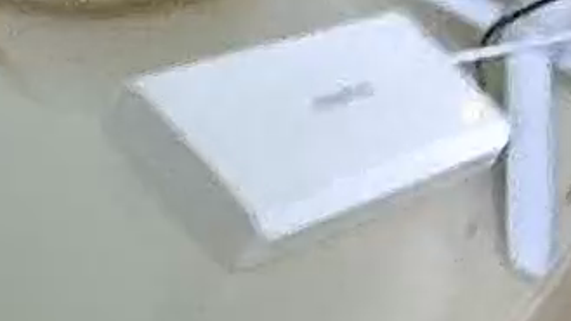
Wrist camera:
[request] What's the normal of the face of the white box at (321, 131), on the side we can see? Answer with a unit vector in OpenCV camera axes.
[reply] x=0.39, y=-0.69, z=-0.61
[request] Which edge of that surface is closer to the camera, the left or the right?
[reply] Left
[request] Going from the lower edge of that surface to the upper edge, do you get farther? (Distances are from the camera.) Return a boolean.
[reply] True
